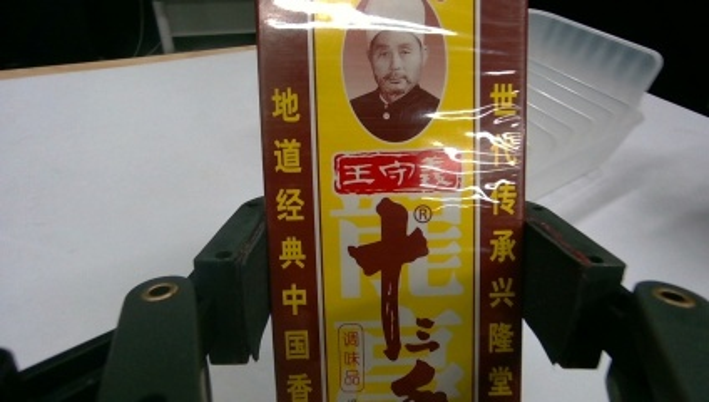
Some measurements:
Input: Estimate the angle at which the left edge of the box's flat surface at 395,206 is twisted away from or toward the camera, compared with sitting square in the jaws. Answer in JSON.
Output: {"direction": "away", "degrees": 1}
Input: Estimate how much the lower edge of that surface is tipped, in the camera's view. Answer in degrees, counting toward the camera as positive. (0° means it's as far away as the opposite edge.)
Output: -7
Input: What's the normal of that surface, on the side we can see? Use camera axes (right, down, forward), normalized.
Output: x=-0.02, y=0.10, z=-1.00
